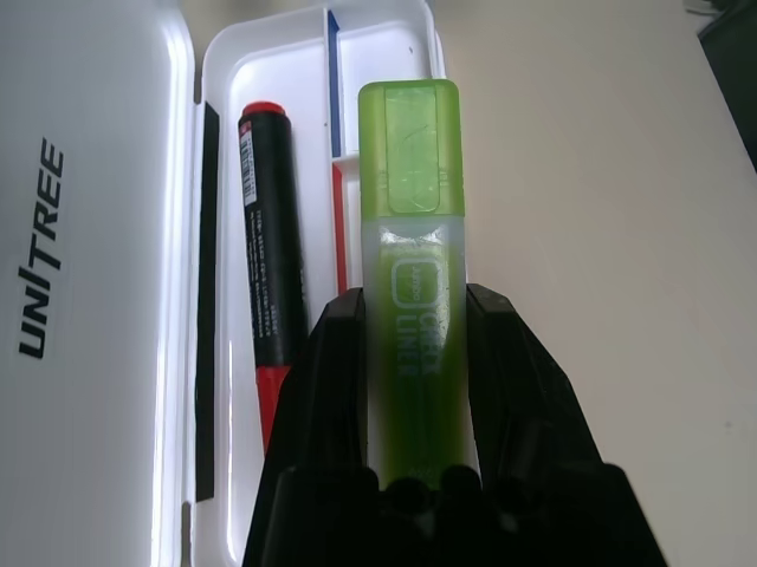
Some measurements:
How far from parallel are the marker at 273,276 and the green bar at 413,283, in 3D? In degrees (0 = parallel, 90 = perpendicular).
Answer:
13 deg
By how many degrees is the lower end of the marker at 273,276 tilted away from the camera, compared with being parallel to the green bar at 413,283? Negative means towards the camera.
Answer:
-13
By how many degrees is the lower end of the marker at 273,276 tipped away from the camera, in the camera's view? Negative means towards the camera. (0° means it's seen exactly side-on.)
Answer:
-17
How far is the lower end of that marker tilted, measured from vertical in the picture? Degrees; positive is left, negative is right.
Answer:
-1
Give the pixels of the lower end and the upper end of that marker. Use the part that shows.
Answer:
276,447 and 271,102
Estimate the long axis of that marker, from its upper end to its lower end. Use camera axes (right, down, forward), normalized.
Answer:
[0.07, 0.97, -0.24]
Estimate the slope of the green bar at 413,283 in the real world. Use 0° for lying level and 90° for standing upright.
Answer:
12 deg
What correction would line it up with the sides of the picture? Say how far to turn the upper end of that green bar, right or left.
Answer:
Turn it 1 deg right
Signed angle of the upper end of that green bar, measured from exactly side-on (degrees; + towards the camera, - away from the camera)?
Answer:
-1
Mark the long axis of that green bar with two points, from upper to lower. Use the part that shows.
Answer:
408,80 and 417,487
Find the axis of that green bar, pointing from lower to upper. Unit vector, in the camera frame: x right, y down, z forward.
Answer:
[-0.02, -1.00, 0.02]
